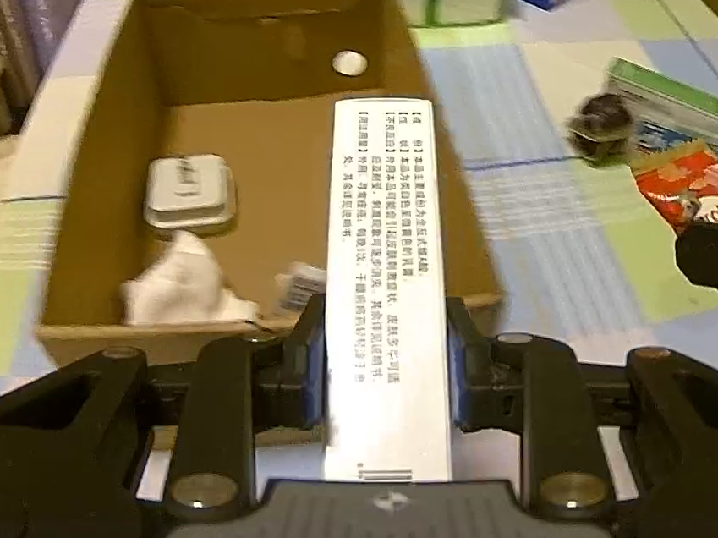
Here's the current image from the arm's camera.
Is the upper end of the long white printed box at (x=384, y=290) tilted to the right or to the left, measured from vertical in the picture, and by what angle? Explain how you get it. Ends: upper (x=384, y=98); lower (x=384, y=481)
Result: 0 degrees
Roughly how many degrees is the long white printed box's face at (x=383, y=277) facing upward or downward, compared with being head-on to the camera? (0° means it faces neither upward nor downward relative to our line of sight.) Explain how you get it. Normal (right, down, forward): x=-0.02, y=-0.43, z=-0.90
Result: up by 25 degrees
